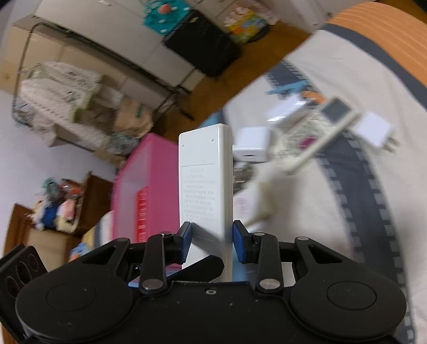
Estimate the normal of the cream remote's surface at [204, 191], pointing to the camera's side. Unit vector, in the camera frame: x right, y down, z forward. [-0.53, -0.03, -0.85]
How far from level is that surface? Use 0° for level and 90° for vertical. 27 deg
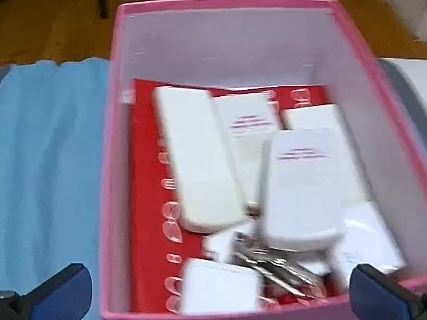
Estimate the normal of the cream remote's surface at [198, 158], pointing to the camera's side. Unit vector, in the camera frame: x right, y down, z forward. [0.22, -0.57, -0.79]
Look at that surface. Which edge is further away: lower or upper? the upper edge
